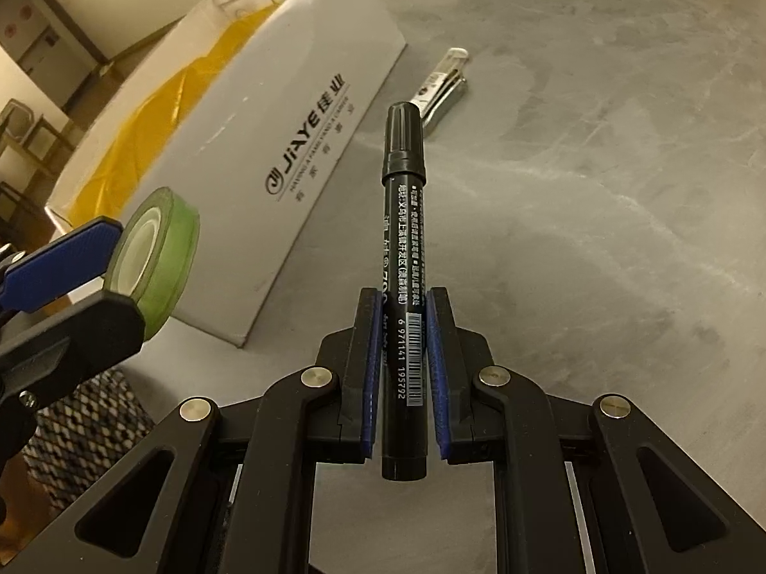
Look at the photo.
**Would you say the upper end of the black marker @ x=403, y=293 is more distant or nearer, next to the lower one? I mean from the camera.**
More distant.

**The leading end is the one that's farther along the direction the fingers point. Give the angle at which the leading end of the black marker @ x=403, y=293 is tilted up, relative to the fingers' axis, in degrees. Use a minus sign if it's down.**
47

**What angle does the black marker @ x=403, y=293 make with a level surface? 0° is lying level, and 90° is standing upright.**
7°.

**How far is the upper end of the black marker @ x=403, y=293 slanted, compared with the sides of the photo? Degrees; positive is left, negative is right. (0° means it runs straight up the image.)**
0

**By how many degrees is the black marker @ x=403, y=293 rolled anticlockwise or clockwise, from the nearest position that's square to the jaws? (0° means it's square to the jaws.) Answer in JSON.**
{"direction": "none", "degrees": 0}

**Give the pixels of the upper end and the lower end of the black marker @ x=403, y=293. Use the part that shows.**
x=402, y=102 and x=404, y=481

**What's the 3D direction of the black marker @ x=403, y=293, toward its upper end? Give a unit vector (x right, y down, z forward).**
x=0.01, y=-0.97, z=0.26

